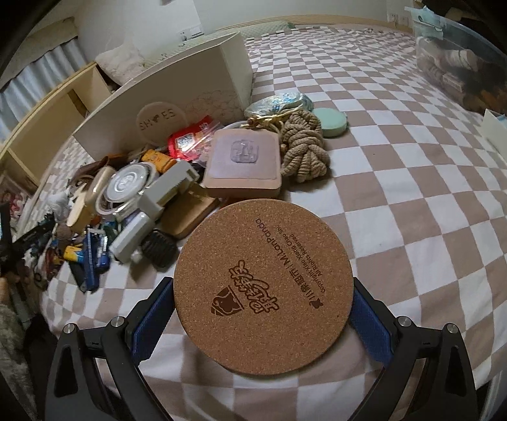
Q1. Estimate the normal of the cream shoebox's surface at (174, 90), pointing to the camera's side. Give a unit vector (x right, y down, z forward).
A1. [-0.02, 0.82, -0.57]

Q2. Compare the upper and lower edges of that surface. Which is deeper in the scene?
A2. Lower

